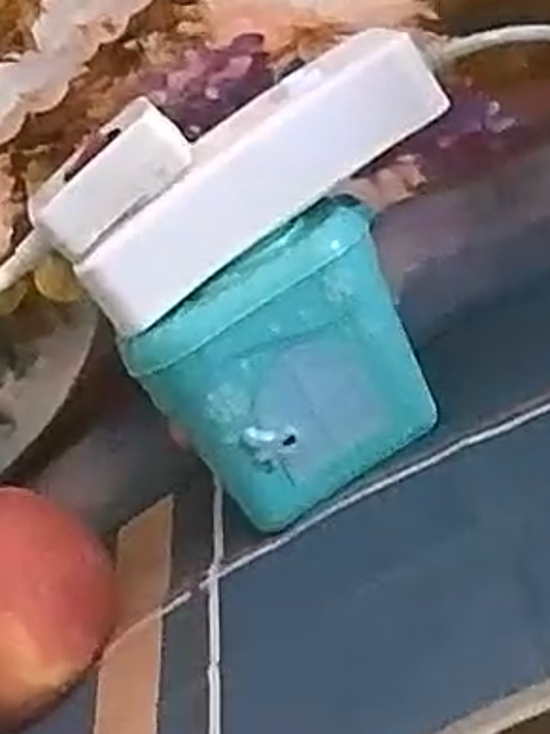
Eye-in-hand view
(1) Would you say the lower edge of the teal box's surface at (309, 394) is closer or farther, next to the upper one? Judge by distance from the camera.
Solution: farther
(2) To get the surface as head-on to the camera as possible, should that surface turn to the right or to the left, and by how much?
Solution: turn it to the left by 17°
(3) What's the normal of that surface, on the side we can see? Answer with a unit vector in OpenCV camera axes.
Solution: (0.26, 0.28, -0.92)
